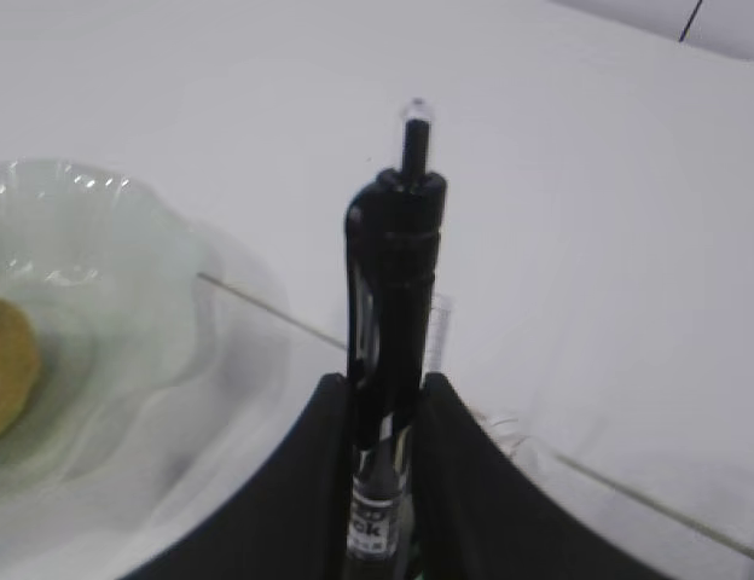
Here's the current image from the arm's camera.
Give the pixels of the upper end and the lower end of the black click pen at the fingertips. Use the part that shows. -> (x=410, y=100) and (x=370, y=561)
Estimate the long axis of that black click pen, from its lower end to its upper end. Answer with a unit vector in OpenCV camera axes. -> (0.06, -0.89, -0.46)
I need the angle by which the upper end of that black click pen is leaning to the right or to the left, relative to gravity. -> Left by 3 degrees.
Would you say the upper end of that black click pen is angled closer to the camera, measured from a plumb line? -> No.
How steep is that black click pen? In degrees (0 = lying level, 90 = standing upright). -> 69 degrees.
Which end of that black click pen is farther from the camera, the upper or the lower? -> Lower.
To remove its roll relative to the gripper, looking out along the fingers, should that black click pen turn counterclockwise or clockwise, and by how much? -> Turn it CCW by 4 degrees.
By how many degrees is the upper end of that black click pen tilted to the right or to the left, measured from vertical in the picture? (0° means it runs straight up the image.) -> Right by 5 degrees.
